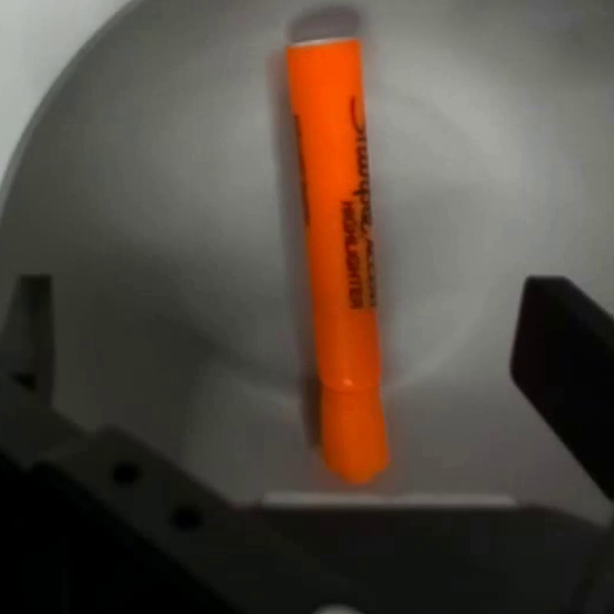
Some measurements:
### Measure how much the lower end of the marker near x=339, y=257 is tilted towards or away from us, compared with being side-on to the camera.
away from us by 20°

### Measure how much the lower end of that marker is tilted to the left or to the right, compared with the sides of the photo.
to the right by 5°

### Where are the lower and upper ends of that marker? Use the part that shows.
x=359, y=483 and x=320, y=39

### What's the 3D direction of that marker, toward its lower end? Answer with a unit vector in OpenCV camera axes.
x=0.08, y=0.92, z=0.38

